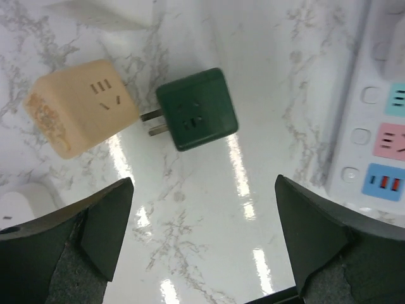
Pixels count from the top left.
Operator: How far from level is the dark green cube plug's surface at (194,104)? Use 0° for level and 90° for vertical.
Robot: 1°
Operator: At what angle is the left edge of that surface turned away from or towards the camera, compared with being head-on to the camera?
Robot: towards by 6°
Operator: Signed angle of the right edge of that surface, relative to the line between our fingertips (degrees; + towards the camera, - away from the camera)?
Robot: -8
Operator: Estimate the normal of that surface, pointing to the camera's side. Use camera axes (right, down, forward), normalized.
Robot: x=0.13, y=0.19, z=-0.97
